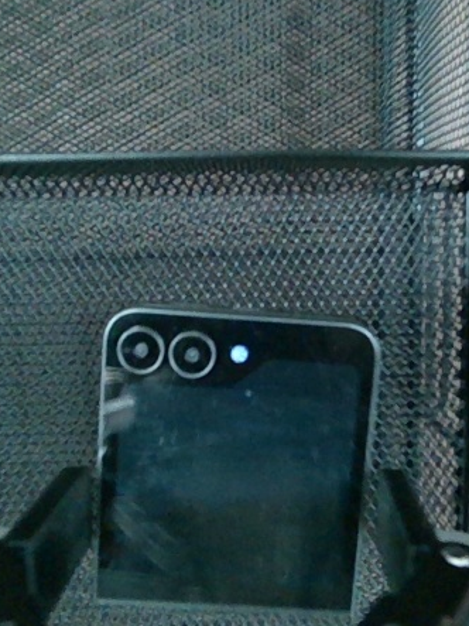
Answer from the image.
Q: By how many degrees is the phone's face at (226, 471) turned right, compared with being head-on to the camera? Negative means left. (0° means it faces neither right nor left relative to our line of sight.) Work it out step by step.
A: Normal (right, down, forward): (-0.01, 0.13, -0.99)
Result: -1
